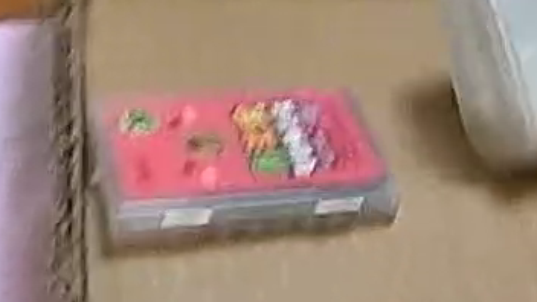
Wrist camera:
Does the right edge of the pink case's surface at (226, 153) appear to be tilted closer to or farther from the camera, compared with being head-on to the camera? Farther from the camera.
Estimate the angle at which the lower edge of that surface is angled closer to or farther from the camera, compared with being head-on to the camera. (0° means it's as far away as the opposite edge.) Closer to the camera by 49 degrees.
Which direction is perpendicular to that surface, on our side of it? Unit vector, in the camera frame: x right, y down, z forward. x=0.14, y=-0.76, z=-0.64
